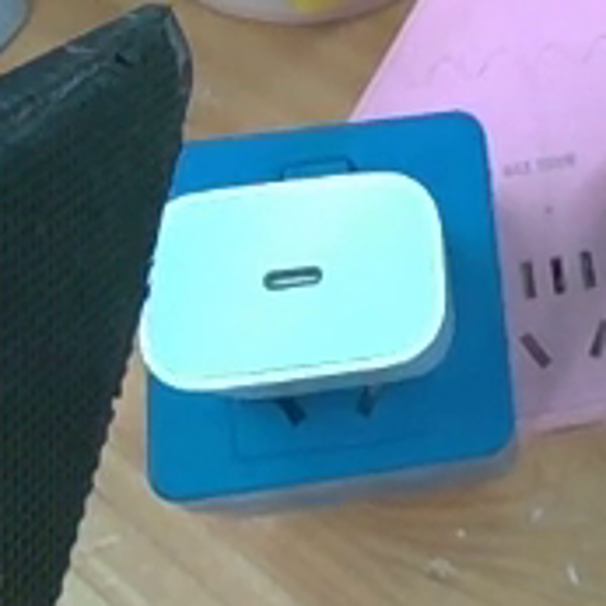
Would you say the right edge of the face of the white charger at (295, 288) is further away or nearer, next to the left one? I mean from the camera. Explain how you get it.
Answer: Normal (right, down, forward): (-0.14, -0.09, -0.99)
Result: Nearer
